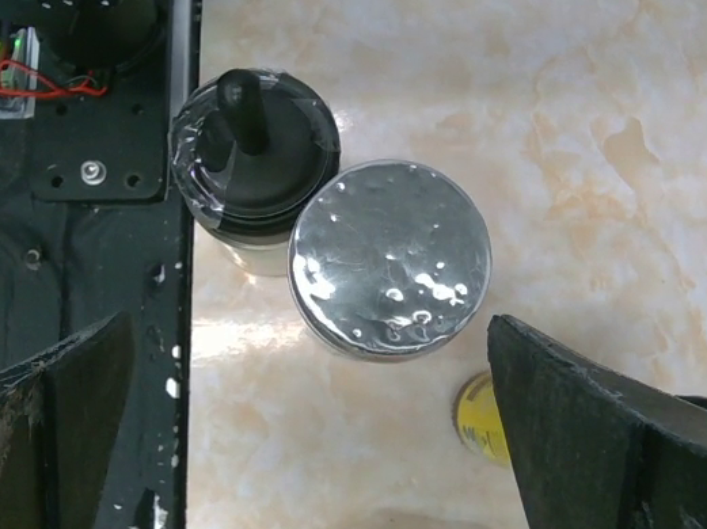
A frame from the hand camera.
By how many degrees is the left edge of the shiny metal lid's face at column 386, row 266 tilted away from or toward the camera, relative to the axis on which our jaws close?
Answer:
1° toward
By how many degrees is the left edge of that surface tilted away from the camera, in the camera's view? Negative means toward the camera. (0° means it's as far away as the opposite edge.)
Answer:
-8
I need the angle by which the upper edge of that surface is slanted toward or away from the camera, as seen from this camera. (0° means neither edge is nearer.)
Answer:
9° away
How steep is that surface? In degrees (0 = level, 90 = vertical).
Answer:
1°
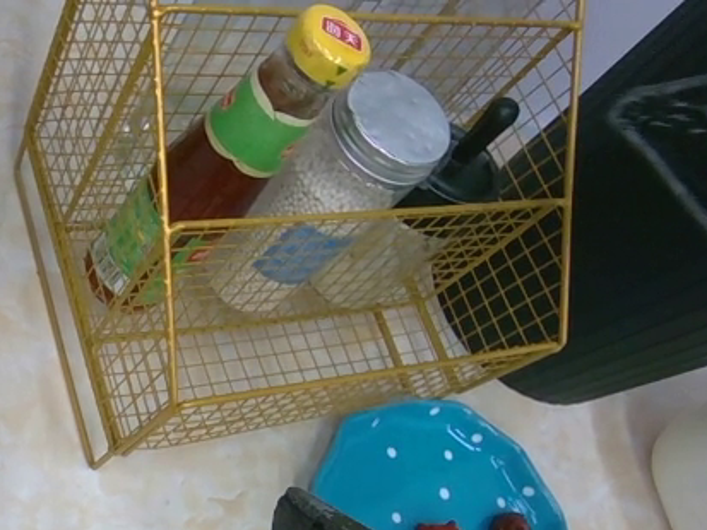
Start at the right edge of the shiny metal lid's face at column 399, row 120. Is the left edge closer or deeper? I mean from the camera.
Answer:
closer
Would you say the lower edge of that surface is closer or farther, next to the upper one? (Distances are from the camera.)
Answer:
closer
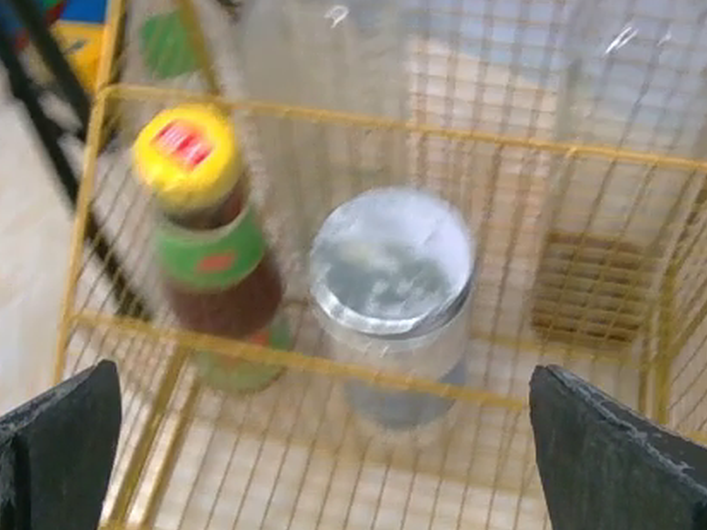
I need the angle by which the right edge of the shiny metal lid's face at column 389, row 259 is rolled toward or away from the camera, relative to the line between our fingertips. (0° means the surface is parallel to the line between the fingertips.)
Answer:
7° toward
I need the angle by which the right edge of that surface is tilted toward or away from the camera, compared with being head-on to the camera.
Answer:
4° toward
